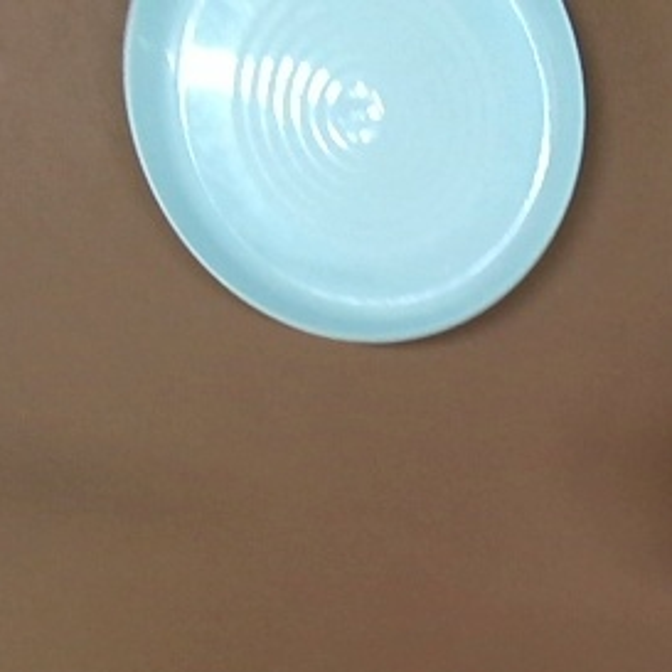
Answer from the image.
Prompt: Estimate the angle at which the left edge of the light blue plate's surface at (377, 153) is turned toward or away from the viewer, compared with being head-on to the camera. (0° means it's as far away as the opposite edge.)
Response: away from the viewer by 8°

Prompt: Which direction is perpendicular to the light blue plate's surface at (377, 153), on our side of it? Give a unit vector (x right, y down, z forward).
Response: (-0.19, 0.07, -0.98)

